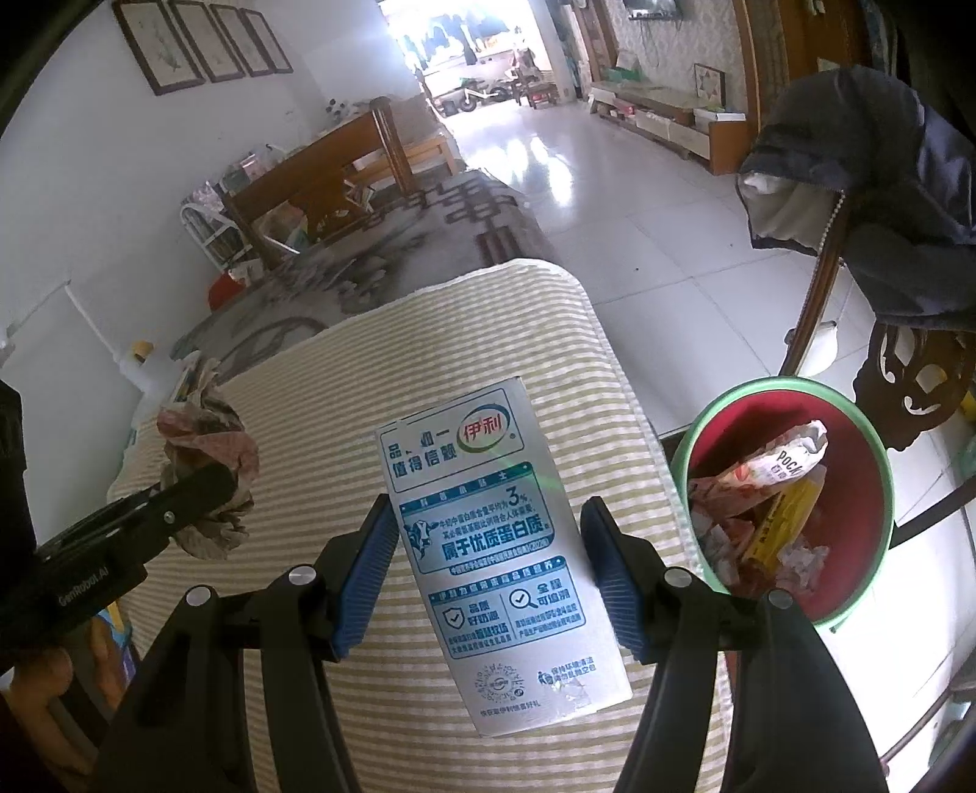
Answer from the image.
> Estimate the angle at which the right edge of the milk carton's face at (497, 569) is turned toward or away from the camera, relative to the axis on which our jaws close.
toward the camera by 9 deg
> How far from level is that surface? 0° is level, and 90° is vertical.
20 deg
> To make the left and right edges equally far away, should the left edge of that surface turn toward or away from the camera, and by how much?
turn it toward the camera by 8 deg
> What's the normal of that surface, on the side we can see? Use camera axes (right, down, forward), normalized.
x=-0.16, y=-0.30, z=-0.94
